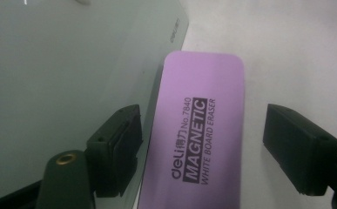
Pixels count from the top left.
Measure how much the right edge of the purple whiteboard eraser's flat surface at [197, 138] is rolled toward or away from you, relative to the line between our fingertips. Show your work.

Normal (right, down, forward): x=-0.12, y=-0.32, z=-0.94
Line between the fingertips: x=1.00, y=0.00, z=-0.09
Result: 2 degrees toward me

